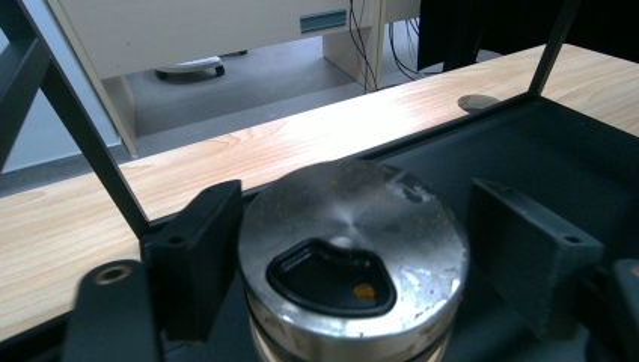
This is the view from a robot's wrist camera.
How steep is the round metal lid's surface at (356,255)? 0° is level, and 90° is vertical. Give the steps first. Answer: Normal (right, down, forward): x=-0.01, y=-0.75, z=-0.66
Up: x=-0.05, y=-0.77, z=-0.63
Result: 2°
